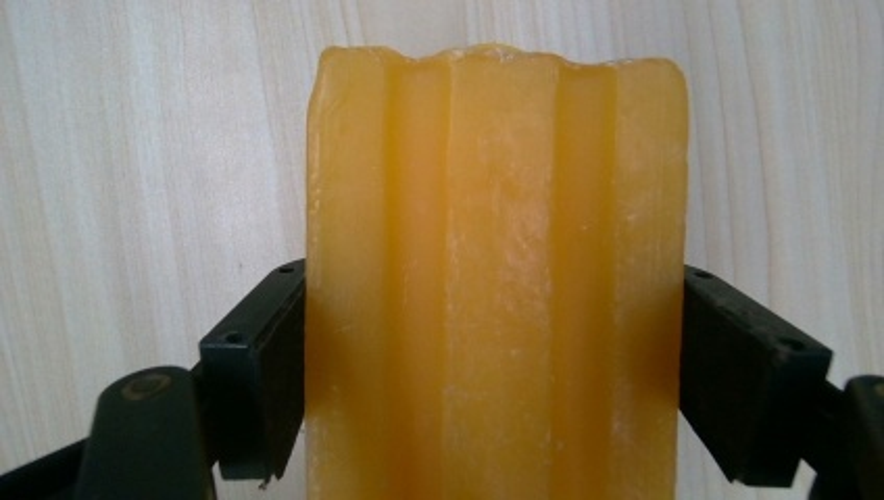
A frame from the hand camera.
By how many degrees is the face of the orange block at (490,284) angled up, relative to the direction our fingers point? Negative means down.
17

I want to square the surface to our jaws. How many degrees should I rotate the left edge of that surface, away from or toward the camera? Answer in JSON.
{"turn": "toward", "degrees": 1}

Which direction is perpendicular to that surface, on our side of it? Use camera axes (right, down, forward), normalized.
[-0.01, 0.02, -1.00]

